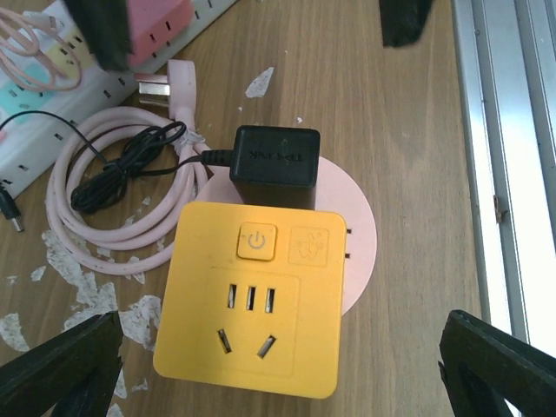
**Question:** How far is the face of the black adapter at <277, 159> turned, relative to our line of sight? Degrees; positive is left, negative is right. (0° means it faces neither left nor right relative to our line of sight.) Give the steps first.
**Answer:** Normal (right, down, forward): x=-0.08, y=-0.28, z=-0.96
Result: 5

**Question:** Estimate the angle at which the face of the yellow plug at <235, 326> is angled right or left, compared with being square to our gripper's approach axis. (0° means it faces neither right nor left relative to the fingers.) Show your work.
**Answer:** Normal (right, down, forward): x=-0.07, y=-0.28, z=-0.96
Fingers: x=0.00, y=-0.42, z=0.91
Result: Left by 5 degrees

